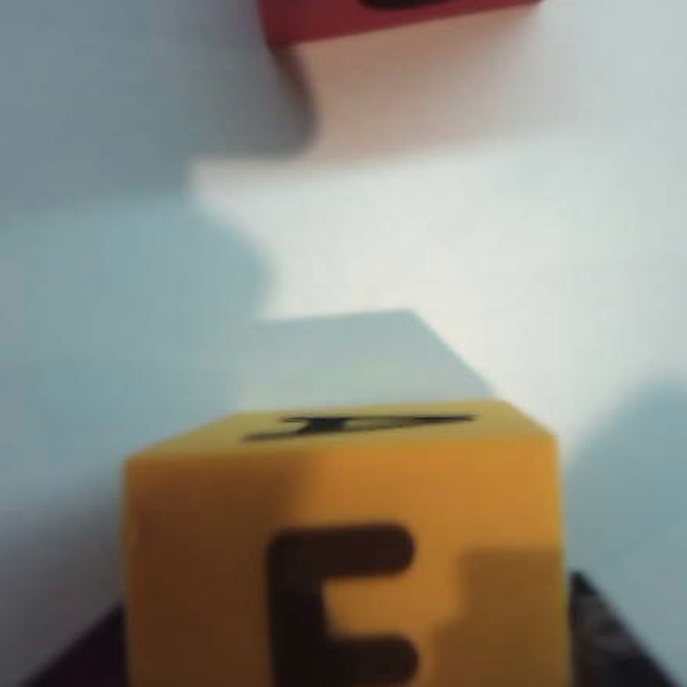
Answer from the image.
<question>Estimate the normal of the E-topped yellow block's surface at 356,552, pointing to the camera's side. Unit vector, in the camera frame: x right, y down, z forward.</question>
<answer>x=-0.09, y=0.05, z=-0.99</answer>
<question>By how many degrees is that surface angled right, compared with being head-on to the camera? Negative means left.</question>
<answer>-4</answer>
